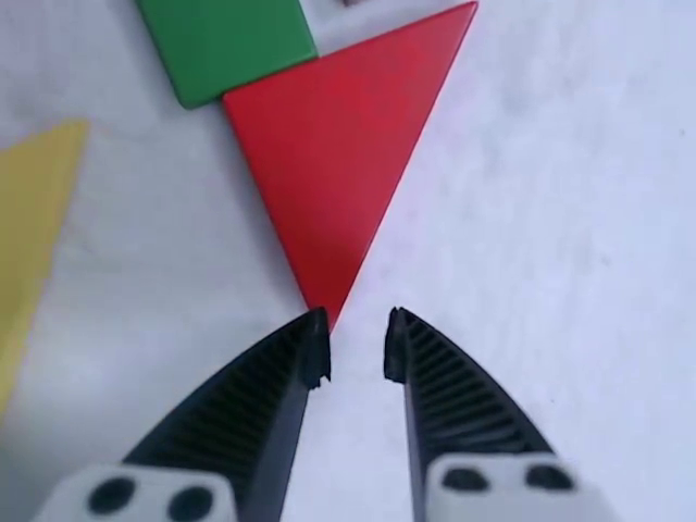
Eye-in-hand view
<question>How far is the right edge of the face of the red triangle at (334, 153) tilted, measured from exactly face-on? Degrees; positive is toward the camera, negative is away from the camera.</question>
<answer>-4</answer>
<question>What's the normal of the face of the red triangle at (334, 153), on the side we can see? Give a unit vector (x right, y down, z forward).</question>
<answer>(0.10, 0.18, -0.98)</answer>
